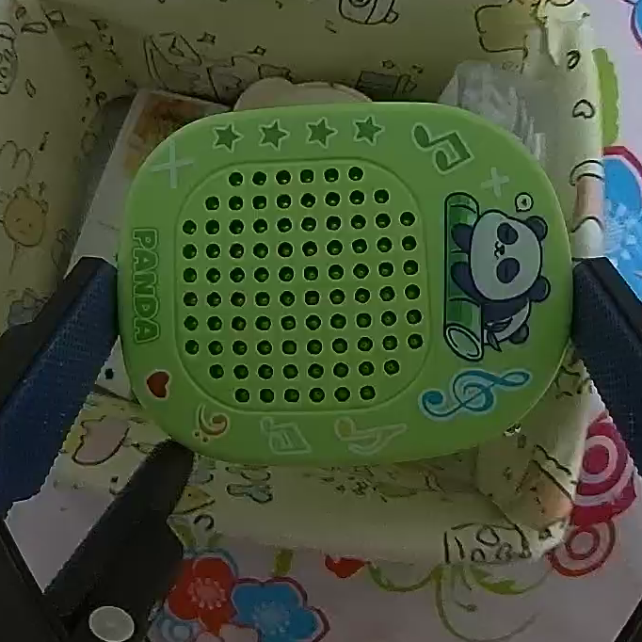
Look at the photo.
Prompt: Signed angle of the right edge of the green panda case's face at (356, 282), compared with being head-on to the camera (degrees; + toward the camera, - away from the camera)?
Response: 0

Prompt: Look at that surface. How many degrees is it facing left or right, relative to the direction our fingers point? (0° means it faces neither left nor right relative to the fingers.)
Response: Left by 1°.

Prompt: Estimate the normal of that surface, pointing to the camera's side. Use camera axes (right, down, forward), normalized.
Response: (-0.05, 0.05, -1.00)

